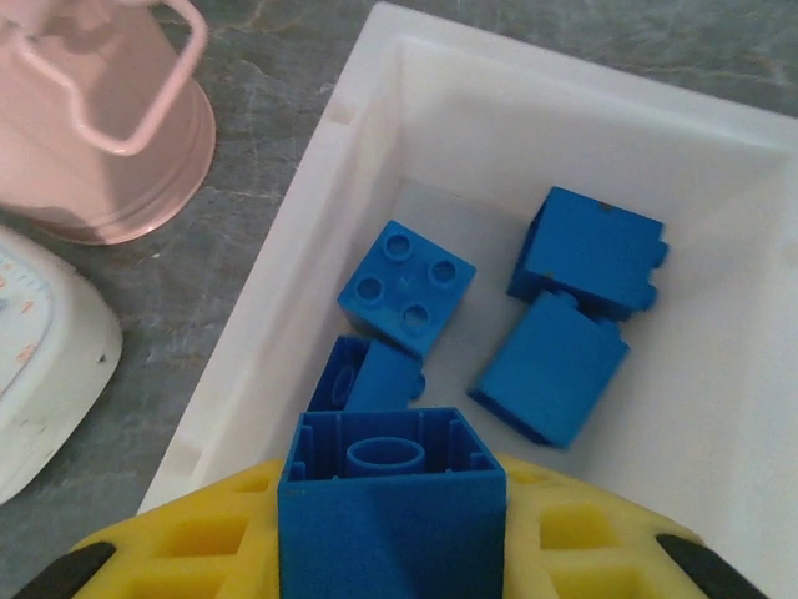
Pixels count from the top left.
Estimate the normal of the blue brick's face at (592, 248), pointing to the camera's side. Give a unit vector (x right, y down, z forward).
x=-0.06, y=-0.22, z=-0.97

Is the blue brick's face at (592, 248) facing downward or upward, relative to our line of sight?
Upward.

